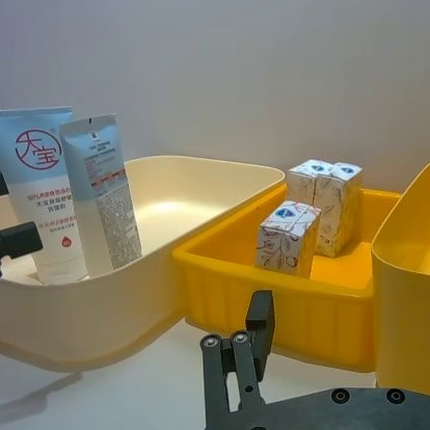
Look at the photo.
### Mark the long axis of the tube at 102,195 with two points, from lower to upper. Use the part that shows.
118,271 and 85,116

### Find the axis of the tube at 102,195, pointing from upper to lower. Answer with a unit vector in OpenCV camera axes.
x=0.13, y=0.96, z=0.25

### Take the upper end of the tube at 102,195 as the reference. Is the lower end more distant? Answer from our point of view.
yep

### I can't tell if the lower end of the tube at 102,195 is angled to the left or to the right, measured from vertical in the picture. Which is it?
right

